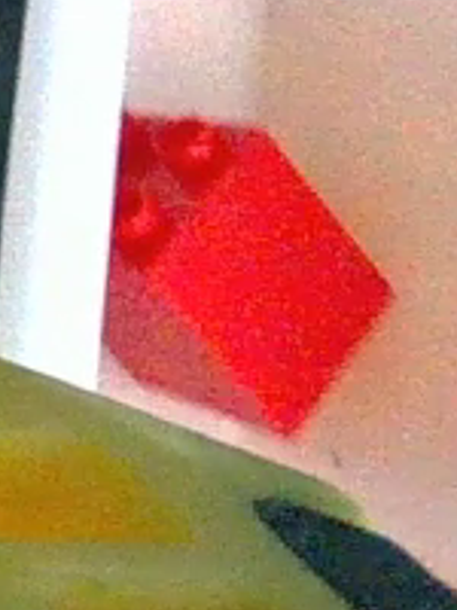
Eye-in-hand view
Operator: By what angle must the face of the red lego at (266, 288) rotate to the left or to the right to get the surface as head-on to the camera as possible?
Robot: Turn it to the left by 46°.
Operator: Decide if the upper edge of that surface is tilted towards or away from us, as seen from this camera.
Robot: Towards us.
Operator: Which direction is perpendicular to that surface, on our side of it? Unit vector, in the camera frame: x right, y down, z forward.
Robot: [0.70, 0.14, -0.70]
